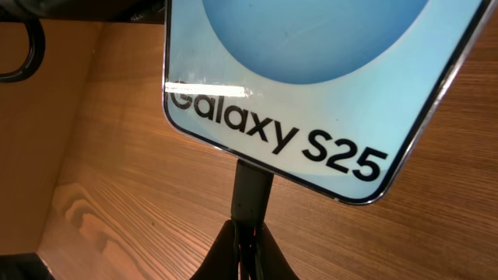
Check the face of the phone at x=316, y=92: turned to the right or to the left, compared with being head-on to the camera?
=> Left.
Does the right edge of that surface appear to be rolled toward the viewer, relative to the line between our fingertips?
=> Yes.
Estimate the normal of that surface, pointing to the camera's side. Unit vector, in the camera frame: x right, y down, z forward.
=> [-0.44, 0.24, -0.86]
